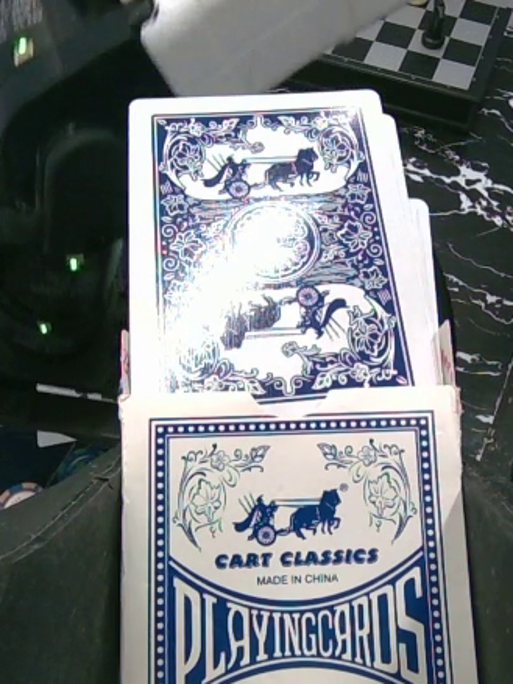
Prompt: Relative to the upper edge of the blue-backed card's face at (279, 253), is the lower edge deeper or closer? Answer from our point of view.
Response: Closer.

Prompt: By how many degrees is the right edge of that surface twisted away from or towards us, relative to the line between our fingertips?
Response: Away from us by 2°.

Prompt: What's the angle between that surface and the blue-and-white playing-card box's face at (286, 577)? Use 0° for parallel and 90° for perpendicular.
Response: 7°.

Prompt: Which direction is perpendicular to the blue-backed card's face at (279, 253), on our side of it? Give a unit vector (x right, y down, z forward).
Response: [-0.03, -0.43, -0.90]

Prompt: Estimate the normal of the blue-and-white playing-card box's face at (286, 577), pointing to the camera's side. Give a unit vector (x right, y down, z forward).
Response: [-0.05, -0.31, -0.95]

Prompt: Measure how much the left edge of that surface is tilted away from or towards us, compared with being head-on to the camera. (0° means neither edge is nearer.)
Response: 0°.

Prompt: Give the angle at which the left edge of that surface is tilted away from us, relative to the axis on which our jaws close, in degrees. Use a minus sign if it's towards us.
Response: -1

